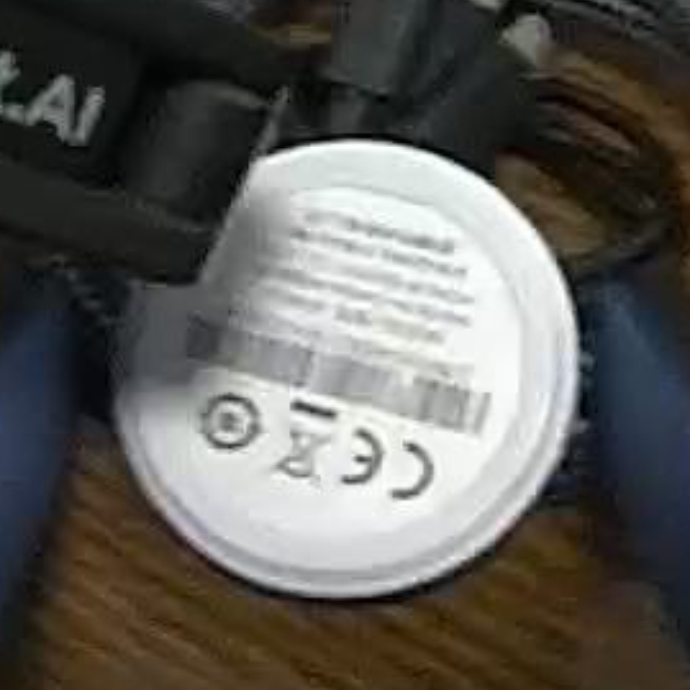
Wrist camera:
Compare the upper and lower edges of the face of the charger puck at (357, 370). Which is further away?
Upper.
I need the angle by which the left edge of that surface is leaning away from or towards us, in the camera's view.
Away by 1 degree.
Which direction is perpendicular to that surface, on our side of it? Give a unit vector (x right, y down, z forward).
x=-0.02, y=-0.32, z=-0.95
